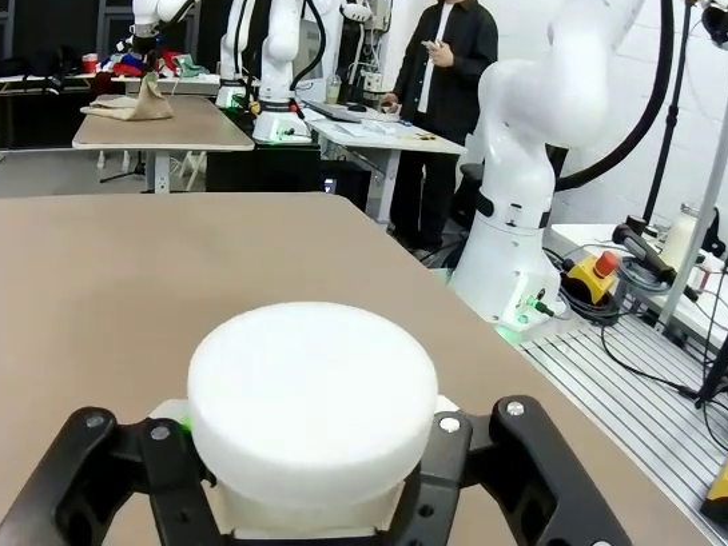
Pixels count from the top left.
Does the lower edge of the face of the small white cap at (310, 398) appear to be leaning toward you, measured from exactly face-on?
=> Yep.
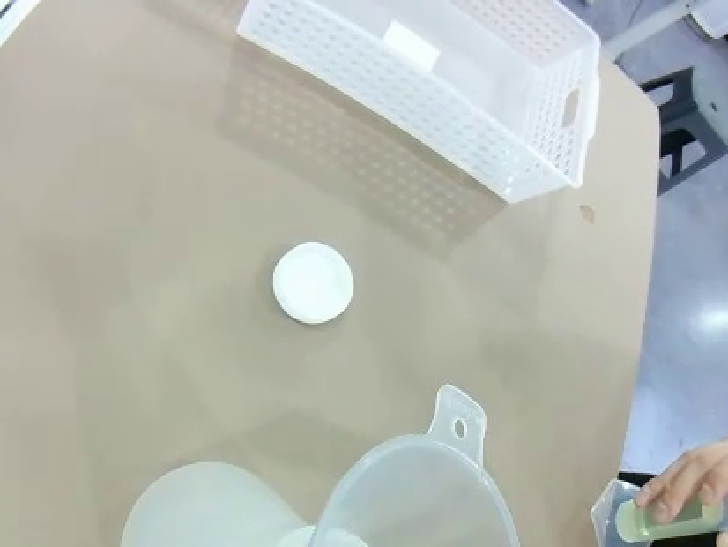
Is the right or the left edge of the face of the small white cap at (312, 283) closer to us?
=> The left edge.
